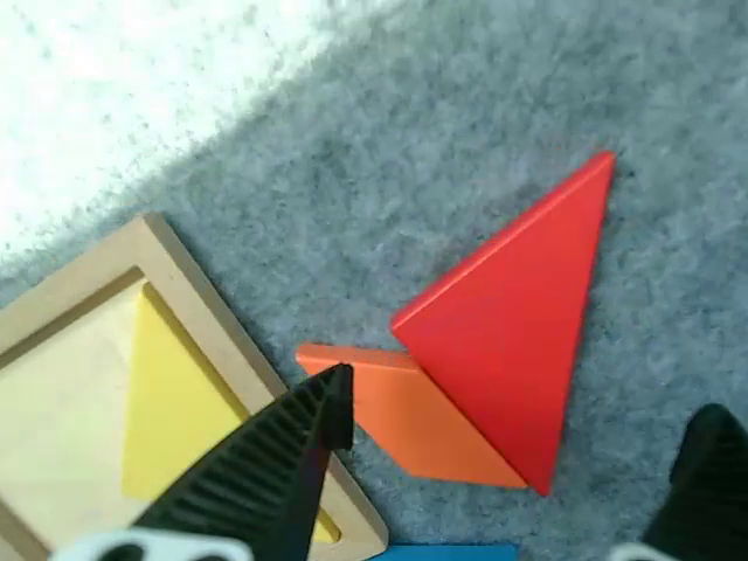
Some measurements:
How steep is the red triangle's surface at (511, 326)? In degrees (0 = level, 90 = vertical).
1 degree
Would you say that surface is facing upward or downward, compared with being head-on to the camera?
downward
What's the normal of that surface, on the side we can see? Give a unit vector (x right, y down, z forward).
x=-0.11, y=0.34, z=-0.94
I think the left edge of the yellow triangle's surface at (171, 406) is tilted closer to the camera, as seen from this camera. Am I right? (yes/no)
no
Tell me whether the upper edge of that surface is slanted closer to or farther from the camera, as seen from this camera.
closer to the camera
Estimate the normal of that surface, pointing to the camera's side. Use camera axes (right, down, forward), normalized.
x=-0.09, y=0.34, z=-0.94
